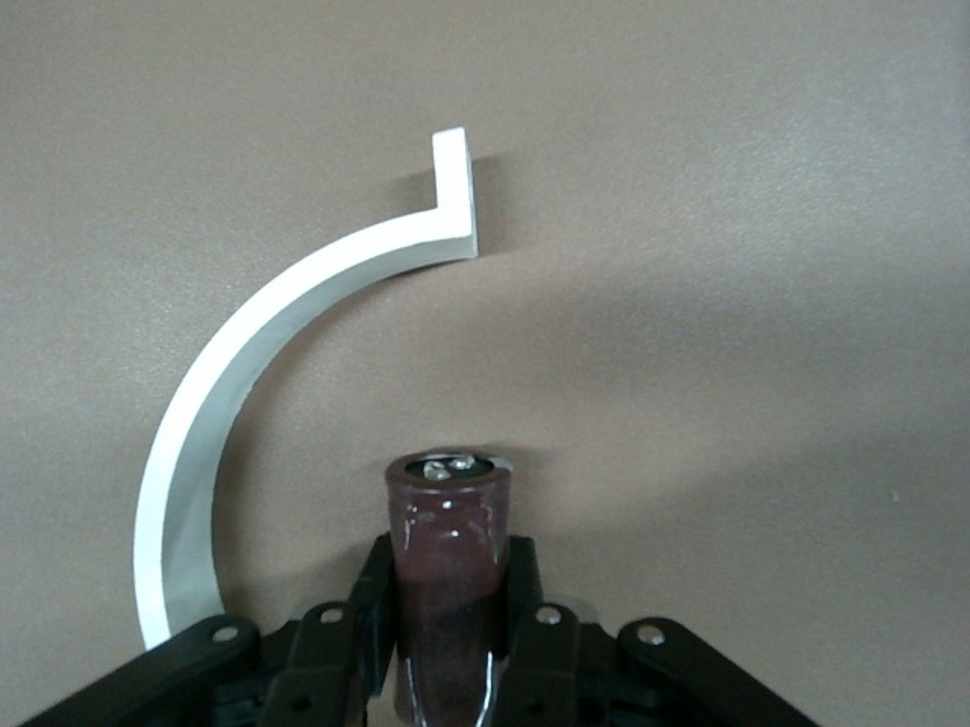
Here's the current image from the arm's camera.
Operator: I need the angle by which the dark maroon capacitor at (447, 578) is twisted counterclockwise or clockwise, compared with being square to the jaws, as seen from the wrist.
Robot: clockwise by 1°
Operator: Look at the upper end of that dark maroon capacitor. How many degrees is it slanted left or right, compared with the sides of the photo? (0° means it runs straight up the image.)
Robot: 0°
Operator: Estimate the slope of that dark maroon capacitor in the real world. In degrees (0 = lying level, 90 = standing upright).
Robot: 3°
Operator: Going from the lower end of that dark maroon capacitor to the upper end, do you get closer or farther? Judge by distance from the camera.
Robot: closer
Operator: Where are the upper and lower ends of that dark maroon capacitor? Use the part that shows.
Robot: (447, 450) and (448, 726)
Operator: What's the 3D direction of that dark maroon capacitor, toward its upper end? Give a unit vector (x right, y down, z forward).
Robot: x=0.00, y=-0.99, z=-0.11
